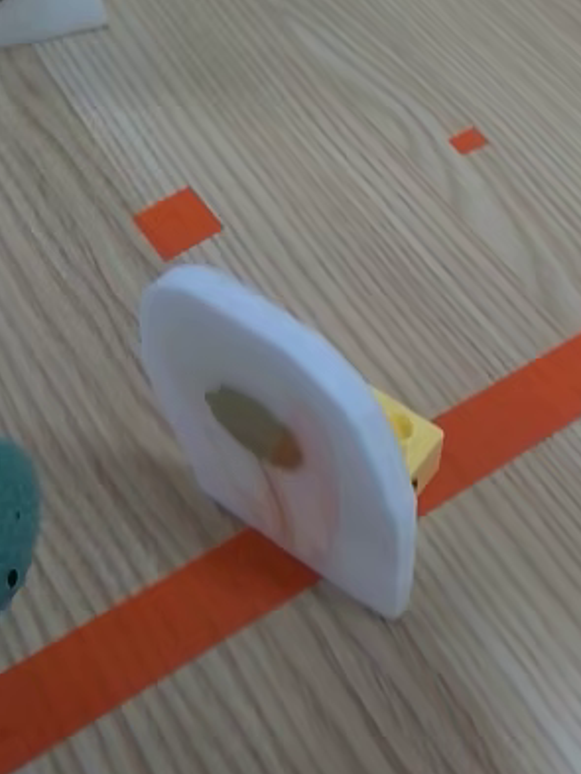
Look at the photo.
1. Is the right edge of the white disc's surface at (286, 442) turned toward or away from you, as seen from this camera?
Toward me
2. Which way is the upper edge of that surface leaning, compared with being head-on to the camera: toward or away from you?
Toward me
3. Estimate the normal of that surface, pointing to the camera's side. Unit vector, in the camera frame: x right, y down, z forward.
[-0.60, 0.68, -0.42]
